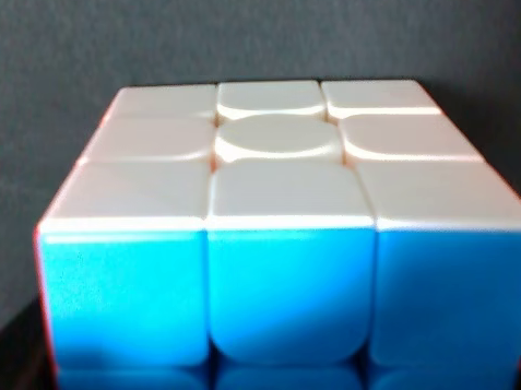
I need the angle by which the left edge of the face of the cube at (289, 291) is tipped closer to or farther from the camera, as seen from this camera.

Closer by 4 deg.

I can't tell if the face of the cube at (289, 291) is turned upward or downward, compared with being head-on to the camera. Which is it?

Down.

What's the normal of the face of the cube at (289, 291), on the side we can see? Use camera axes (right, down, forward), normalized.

(0.02, 0.43, -0.90)

